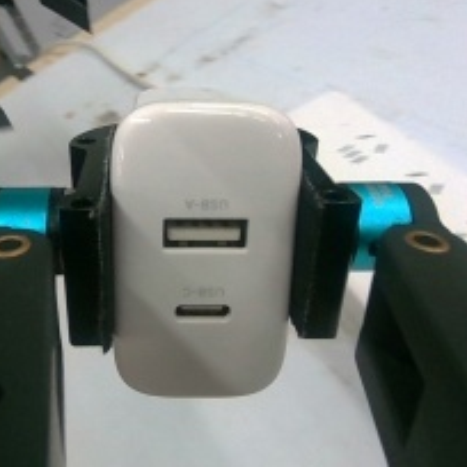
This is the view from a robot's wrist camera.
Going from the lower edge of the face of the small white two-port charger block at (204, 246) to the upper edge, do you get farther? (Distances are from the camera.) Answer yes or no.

No.

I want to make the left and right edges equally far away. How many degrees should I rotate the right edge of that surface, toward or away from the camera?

Turn it toward the camera by 4°.

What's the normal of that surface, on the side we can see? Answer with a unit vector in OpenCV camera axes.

x=0.13, y=0.32, z=-0.94

